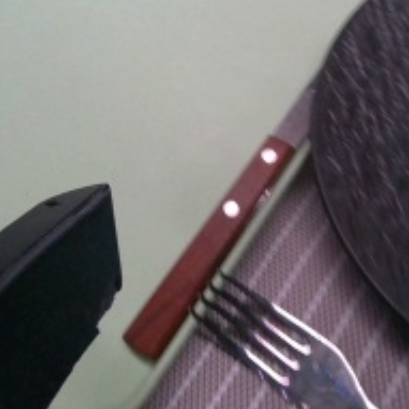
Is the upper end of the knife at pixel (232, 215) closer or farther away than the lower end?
Farther away.
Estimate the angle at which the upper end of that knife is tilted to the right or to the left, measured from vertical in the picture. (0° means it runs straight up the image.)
35 deg to the right.
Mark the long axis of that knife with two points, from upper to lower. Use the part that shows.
(319, 92) and (137, 351)
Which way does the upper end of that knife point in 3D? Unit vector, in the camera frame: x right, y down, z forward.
x=0.57, y=-0.80, z=0.19
